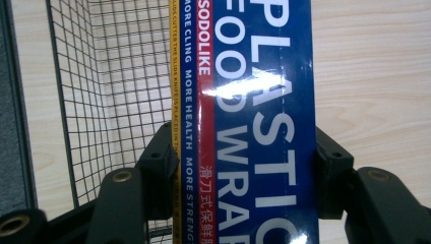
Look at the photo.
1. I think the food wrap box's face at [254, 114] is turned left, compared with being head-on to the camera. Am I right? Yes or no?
no
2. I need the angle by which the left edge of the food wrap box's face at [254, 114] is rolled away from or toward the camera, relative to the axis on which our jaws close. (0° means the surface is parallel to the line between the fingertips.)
toward the camera by 5 deg
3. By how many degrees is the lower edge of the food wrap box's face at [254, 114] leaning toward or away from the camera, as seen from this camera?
toward the camera by 5 deg
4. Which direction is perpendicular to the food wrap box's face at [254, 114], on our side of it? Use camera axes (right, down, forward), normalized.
x=0.09, y=-0.05, z=-0.99
